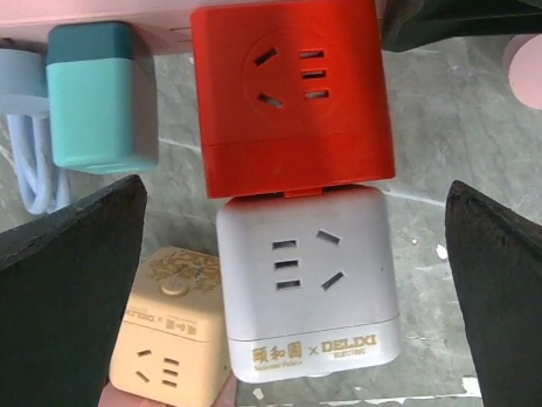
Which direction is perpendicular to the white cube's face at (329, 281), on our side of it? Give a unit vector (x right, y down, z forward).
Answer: x=-0.01, y=0.09, z=-1.00
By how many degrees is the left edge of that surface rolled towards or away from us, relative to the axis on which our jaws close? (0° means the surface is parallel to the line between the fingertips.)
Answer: towards by 5°
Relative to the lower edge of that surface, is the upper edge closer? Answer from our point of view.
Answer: yes
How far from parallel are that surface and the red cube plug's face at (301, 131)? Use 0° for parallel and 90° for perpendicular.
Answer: 4°
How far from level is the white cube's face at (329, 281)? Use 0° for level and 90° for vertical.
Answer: 19°
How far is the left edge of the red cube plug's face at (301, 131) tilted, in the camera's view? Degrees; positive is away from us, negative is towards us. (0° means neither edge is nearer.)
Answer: -3
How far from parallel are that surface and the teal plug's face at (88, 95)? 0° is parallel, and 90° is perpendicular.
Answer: 1°
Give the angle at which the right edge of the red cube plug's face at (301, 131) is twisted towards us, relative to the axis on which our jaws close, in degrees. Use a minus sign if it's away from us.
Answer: -5
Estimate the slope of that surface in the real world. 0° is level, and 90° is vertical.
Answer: 22°
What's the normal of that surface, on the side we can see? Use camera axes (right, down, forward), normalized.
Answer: x=0.00, y=0.02, z=-1.00
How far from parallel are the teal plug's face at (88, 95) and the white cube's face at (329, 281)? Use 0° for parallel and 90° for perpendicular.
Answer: 3°
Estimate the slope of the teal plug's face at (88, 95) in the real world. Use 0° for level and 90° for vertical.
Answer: 22°
